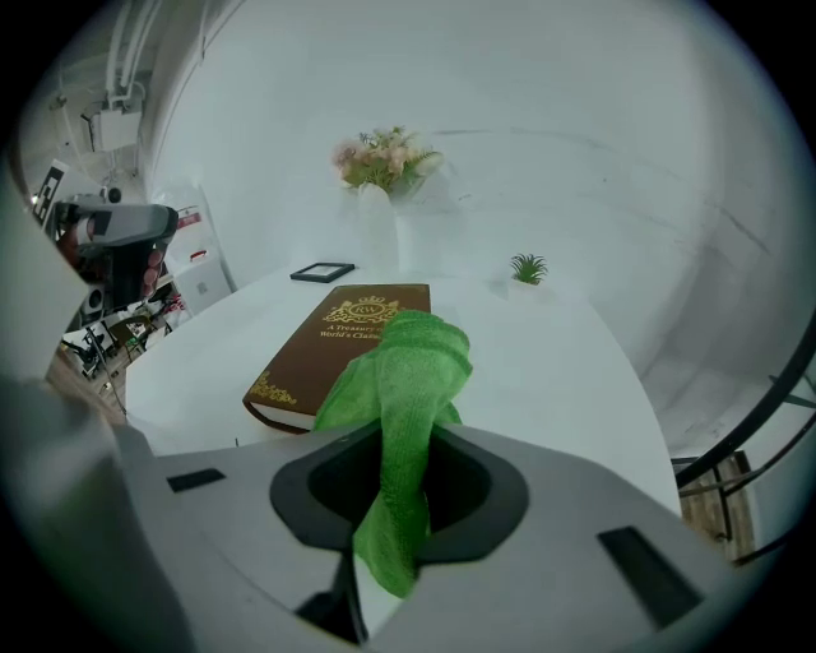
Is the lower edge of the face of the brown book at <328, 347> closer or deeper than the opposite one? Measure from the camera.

Closer

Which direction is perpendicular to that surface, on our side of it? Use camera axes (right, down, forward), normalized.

[-0.05, -0.81, -0.58]

